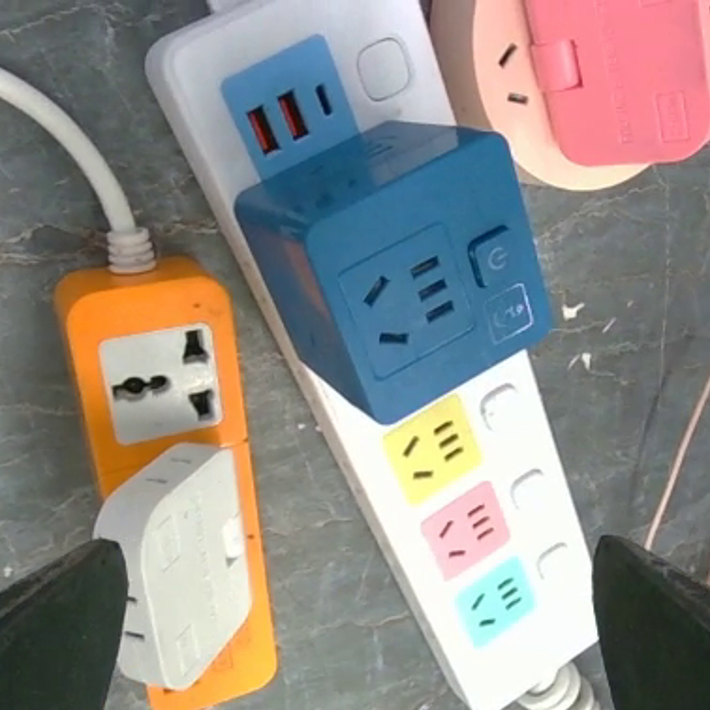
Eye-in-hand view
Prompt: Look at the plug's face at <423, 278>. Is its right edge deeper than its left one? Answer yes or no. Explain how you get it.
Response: Normal (right, down, forward): x=0.39, y=0.27, z=-0.88
Result: Yes

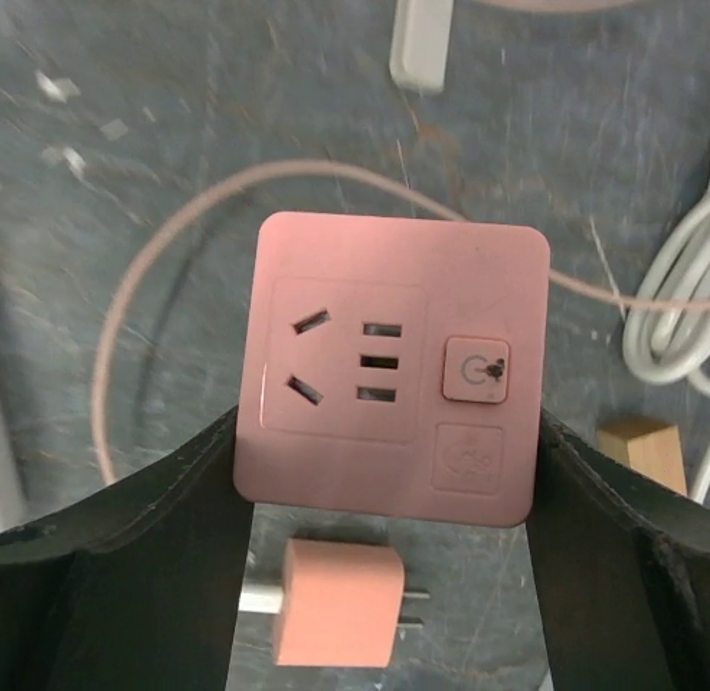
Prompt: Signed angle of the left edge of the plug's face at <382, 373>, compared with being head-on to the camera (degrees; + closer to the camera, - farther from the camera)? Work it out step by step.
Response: Normal (right, down, forward): x=-0.14, y=-0.06, z=-0.99
Result: -5

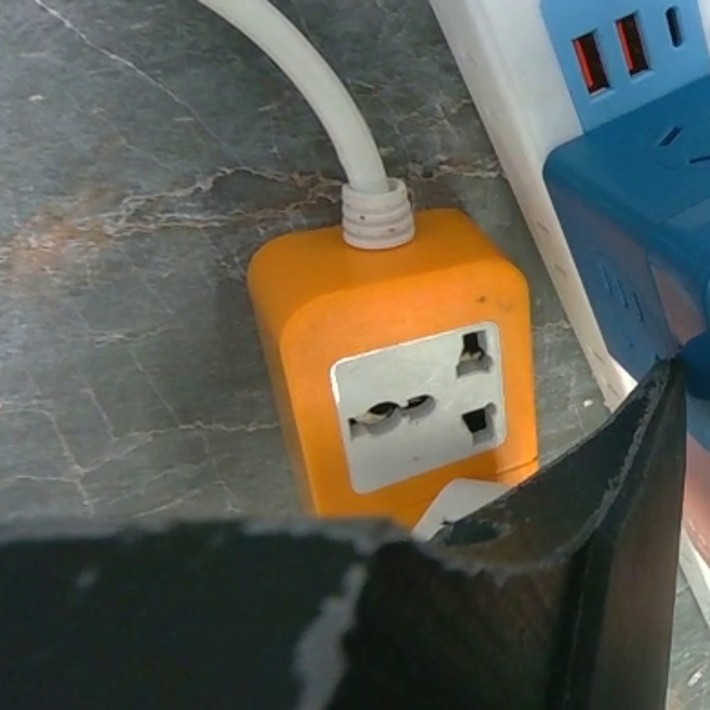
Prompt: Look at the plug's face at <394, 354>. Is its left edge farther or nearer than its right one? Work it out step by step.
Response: Normal (right, down, forward): x=0.25, y=0.47, z=-0.85
Result: Nearer

